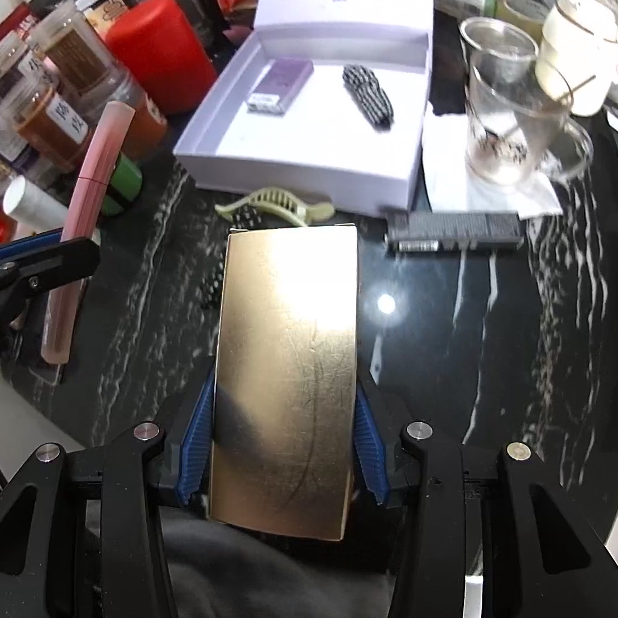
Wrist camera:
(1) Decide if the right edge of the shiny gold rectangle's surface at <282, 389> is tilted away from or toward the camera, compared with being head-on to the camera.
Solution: toward the camera
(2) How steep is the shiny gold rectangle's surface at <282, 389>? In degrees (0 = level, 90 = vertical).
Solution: 2 degrees
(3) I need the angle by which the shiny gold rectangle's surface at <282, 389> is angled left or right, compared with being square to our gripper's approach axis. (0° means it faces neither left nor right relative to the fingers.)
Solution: 16 degrees left
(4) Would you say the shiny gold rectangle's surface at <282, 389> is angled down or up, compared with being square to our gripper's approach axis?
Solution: up
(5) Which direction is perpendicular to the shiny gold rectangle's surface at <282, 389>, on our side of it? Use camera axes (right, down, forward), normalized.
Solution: (-0.16, -0.23, -0.96)
